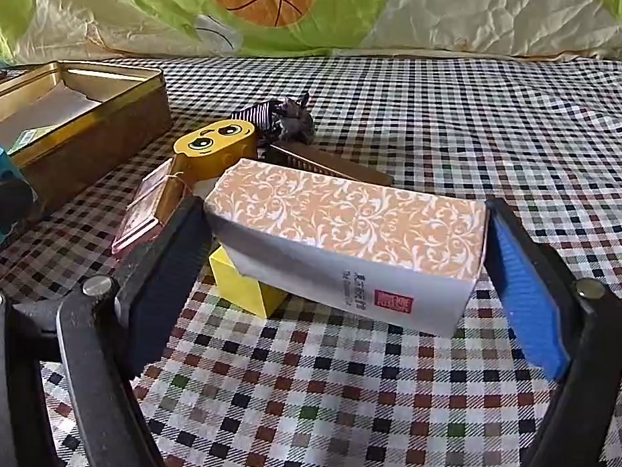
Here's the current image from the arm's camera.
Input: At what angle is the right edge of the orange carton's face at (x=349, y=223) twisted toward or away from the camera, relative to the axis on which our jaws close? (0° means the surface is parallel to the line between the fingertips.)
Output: toward the camera by 4°
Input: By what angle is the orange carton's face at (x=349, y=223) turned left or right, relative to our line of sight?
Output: left by 3°
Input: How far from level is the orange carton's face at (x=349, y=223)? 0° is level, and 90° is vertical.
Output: 16°
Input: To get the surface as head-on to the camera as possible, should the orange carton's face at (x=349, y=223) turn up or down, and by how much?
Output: turn it down by 35°
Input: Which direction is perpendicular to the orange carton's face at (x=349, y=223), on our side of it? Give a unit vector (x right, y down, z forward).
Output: (-0.12, -0.55, -0.83)
